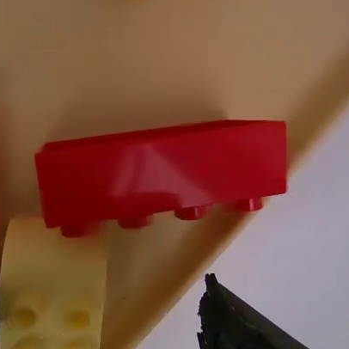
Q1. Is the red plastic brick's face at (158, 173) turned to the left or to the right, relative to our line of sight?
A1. Right.

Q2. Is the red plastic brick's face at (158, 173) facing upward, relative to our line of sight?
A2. No.

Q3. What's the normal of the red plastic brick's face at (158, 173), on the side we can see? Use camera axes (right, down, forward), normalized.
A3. [0.27, 0.16, -0.95]

